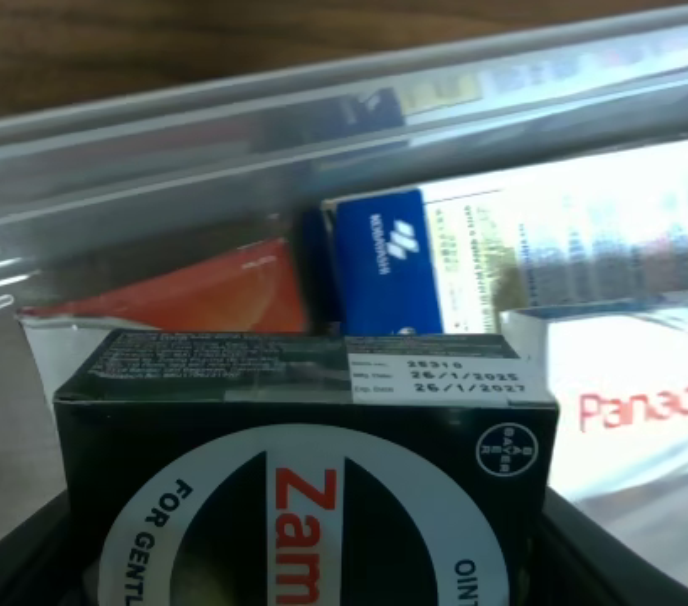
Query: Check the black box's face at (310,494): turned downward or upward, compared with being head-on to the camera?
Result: Downward
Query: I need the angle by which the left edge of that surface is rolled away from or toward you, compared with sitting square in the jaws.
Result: 0 deg
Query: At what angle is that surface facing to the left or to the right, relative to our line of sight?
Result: 2 deg to the right
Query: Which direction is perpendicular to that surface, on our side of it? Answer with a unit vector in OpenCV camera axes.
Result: x=0.09, y=0.27, z=-0.96
